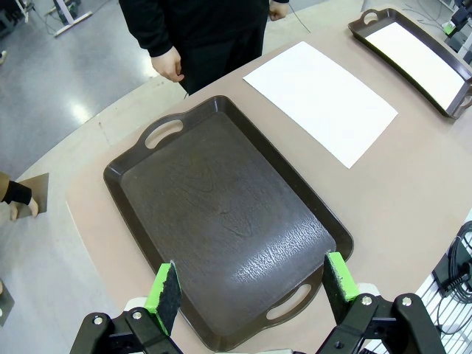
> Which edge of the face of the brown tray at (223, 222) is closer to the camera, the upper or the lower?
Lower
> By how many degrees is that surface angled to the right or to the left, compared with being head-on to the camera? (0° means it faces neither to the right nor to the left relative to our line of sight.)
Left by 5°
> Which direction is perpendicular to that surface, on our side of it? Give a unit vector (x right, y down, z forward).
[-0.04, -0.38, -0.93]
